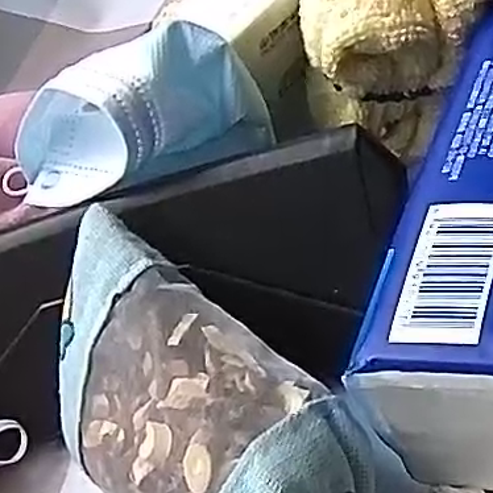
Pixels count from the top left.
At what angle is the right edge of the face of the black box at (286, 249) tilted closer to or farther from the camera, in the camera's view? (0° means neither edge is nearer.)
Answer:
Closer by 14 deg
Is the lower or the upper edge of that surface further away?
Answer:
Lower
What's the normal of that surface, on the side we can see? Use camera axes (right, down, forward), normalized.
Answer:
(-0.28, 0.22, -0.94)
